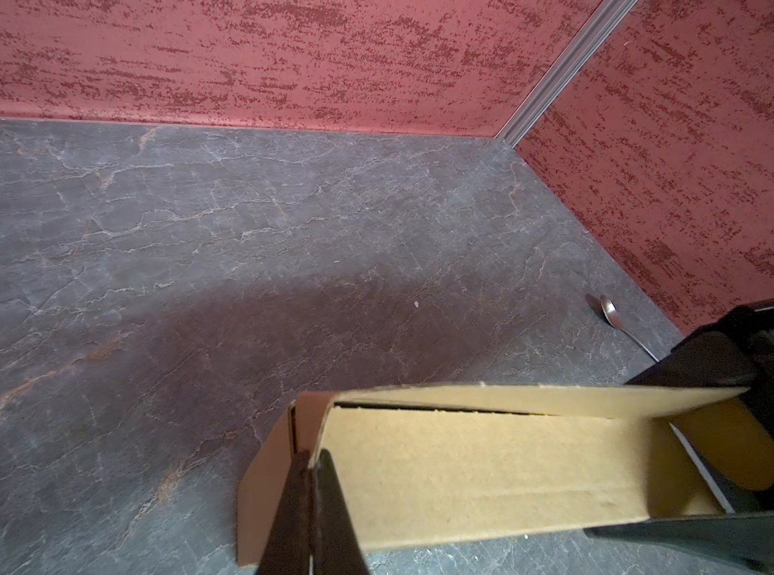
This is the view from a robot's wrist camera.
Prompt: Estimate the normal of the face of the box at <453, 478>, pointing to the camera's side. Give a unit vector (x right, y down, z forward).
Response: x=0.48, y=-0.54, z=-0.70

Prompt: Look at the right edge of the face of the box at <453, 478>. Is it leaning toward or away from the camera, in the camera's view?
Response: Away from the camera

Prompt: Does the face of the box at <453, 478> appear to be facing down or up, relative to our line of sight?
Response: Up

